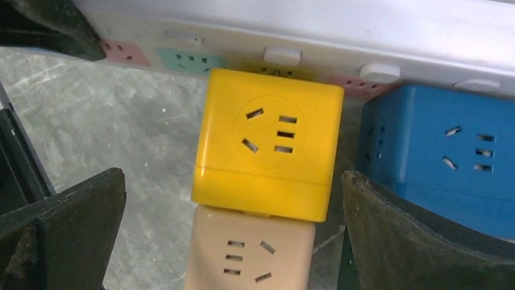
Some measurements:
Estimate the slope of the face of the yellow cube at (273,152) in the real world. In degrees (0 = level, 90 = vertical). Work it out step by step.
Normal (right, down, forward): x=0.03, y=-0.03, z=-1.00
Up: x=-0.27, y=-0.14, z=-0.95
Result: 18°
